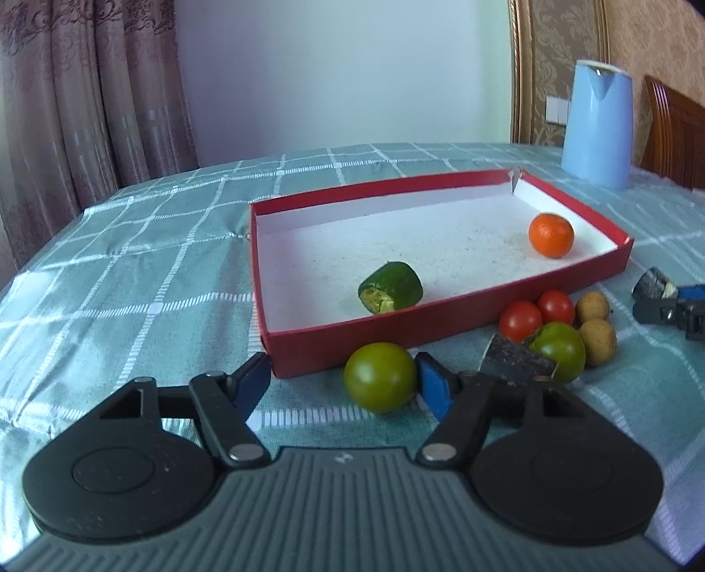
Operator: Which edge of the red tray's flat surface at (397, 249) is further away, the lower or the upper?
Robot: Upper.
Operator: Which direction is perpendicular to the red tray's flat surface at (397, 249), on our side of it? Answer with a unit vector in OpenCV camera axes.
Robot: x=-0.04, y=-0.80, z=-0.60
